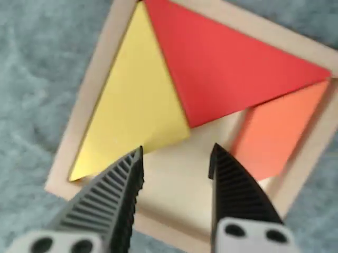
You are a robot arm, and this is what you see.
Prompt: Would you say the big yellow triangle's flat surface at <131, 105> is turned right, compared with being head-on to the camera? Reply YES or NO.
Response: NO

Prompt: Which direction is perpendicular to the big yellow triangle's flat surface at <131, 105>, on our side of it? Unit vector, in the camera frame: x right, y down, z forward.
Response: x=-0.08, y=0.21, z=-0.97

